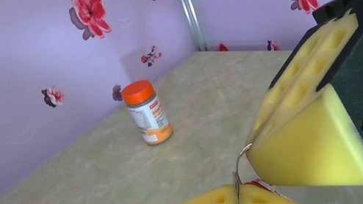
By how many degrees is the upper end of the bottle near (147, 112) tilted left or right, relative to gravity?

1° left

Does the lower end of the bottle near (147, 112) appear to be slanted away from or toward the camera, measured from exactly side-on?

Away from the camera

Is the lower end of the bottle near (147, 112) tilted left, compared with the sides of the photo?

Nope

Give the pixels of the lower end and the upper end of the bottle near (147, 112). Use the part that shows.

(163, 141) and (132, 83)

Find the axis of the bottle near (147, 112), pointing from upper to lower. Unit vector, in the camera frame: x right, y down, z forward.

[0.37, 0.83, 0.43]

